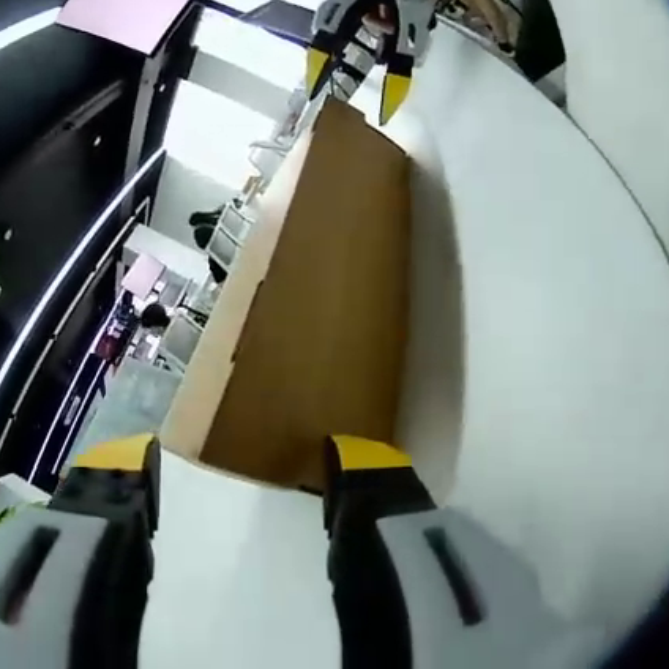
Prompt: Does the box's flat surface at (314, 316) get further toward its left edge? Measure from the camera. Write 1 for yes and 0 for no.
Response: 0

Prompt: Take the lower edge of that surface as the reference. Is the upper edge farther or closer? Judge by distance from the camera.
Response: Farther

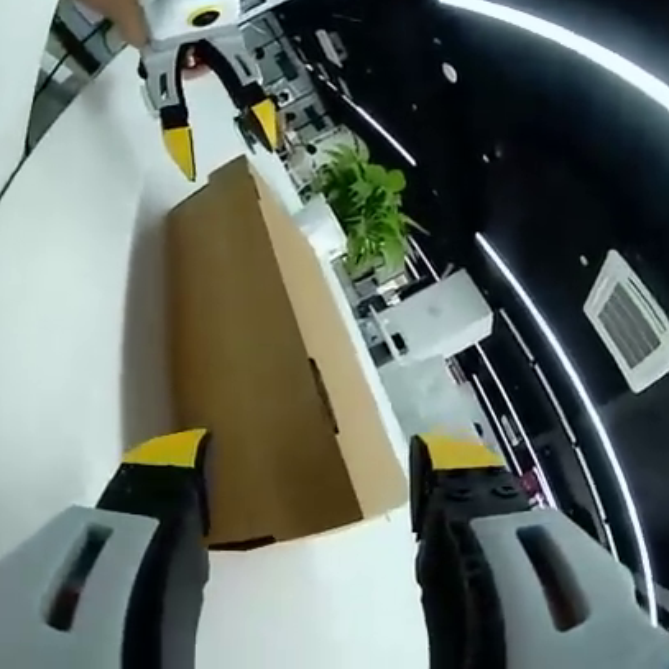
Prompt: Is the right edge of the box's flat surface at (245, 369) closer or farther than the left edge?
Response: Closer

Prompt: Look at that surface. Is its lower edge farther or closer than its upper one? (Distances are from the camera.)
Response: Closer

